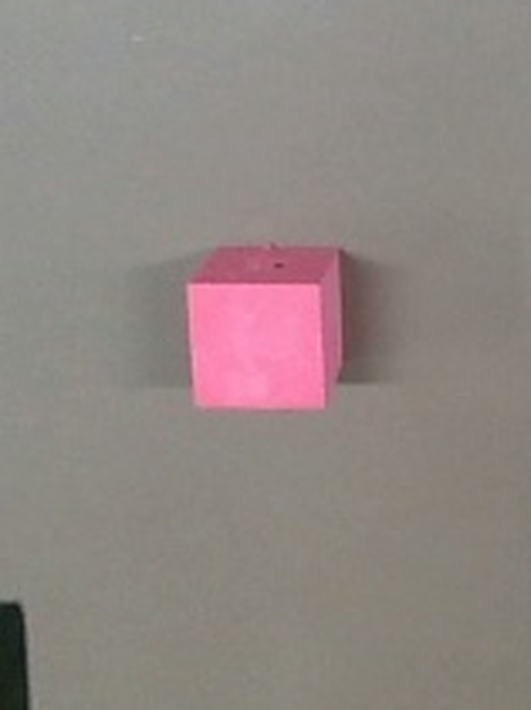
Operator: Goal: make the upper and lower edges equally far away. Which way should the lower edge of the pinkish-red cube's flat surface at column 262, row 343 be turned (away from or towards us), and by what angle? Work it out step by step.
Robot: Normal (right, down, forward): (-0.20, 0.34, -0.92)
Result: turn it towards us by 20 deg
